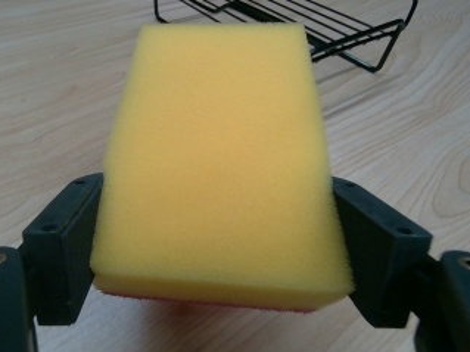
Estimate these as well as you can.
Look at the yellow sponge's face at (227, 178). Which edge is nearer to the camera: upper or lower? The lower edge
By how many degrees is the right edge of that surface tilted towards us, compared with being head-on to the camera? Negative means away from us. -5
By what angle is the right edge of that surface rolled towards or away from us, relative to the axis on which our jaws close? 3 degrees towards us
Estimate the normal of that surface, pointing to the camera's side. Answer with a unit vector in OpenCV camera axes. [0.09, -0.49, -0.86]
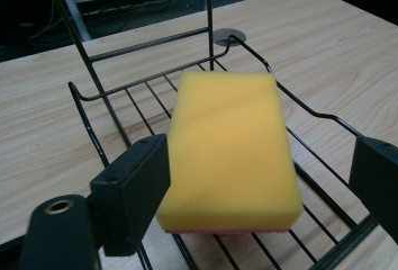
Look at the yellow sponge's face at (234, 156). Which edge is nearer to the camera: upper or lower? The lower edge
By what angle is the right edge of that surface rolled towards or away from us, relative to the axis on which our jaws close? 2 degrees away from us
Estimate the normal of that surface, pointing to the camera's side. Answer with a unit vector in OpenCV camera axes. [-0.09, -0.64, -0.77]
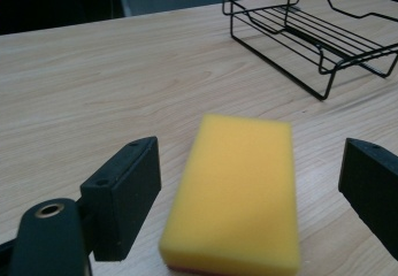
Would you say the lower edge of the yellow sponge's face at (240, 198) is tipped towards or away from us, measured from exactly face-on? Towards us
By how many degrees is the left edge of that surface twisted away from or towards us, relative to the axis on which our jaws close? 2 degrees towards us
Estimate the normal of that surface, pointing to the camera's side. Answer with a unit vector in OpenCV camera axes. [-0.05, -0.73, -0.68]
